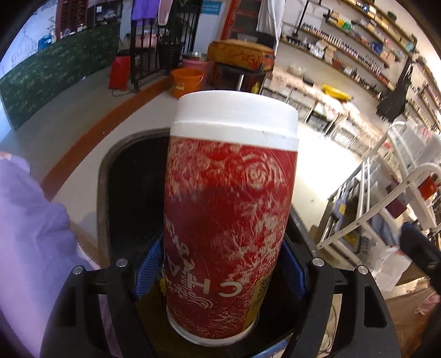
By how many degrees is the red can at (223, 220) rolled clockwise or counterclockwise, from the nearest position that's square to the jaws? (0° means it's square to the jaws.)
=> CW by 7°
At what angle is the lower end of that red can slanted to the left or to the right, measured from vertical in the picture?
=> left by 8°
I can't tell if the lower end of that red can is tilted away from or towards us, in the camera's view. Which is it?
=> away
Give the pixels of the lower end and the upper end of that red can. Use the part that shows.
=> (204, 345) and (240, 92)
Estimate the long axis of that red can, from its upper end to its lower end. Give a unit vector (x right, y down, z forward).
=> x=-0.12, y=0.98, z=0.15
